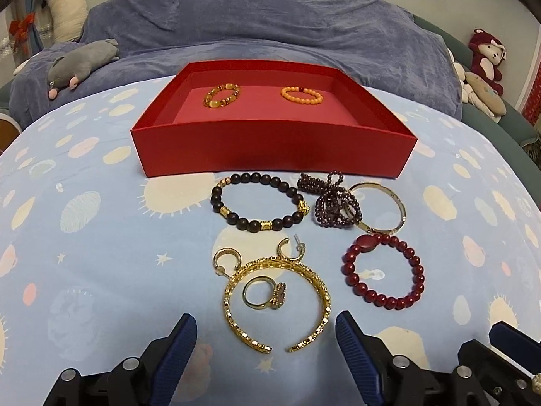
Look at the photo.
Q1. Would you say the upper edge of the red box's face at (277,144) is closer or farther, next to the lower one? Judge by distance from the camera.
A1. Closer

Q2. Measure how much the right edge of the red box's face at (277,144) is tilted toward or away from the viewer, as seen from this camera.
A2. 8 degrees away

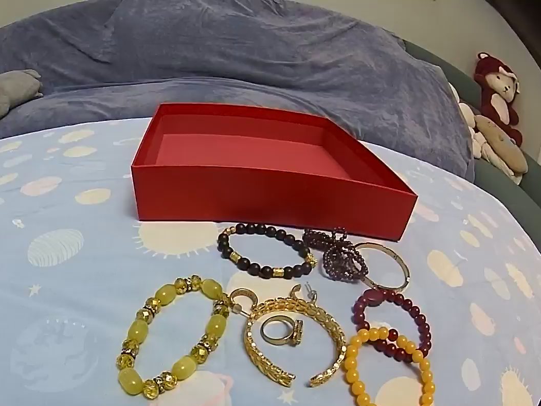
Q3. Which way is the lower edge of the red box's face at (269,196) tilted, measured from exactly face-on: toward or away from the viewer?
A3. Away

